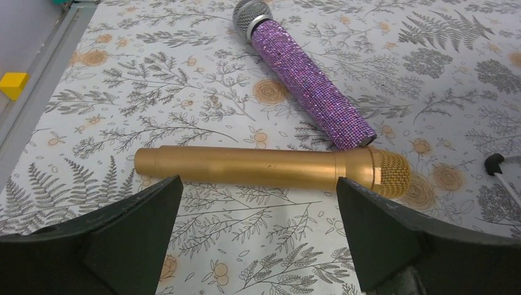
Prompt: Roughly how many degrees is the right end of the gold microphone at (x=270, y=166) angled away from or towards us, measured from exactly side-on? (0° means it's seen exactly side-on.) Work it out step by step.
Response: Ends: right (x=410, y=172); left (x=134, y=160)
Axis, left to right (right, down, forward): (1.00, 0.04, -0.08)
Result: 3° towards

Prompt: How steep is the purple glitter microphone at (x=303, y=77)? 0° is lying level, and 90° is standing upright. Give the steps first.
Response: Ends: lower (x=362, y=148); upper (x=239, y=2)
Axis, upper to lower (right, down, forward): (0.50, 0.77, -0.40)
Up: (0.04, -0.53, -0.85)
Result: 3°

